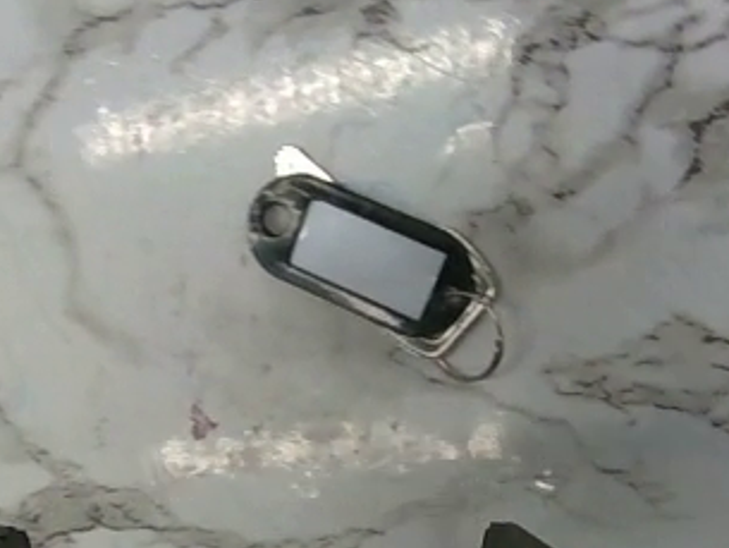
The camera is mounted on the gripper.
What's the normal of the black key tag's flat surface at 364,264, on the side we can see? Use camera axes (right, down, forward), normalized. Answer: (-0.34, 0.11, -0.93)
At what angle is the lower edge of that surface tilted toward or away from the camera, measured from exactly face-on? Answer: Away by 6 degrees.
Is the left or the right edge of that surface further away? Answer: Left.
